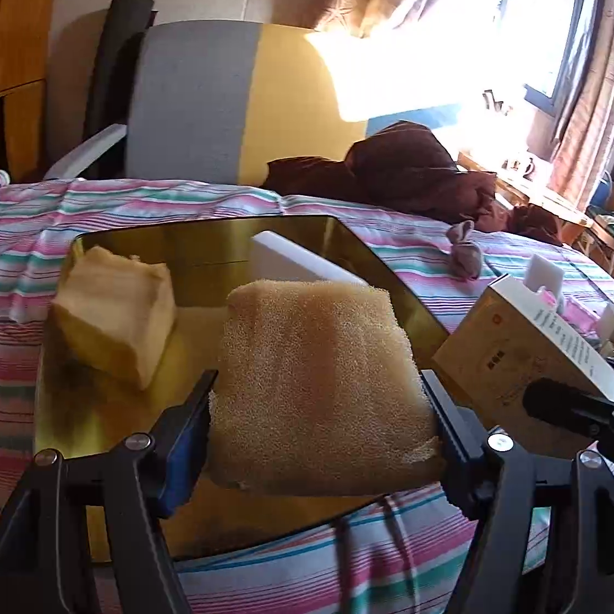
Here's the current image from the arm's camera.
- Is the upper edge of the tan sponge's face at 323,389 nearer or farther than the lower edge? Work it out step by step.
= Normal (right, down, forward): [-0.03, -0.66, -0.75]
Result: farther
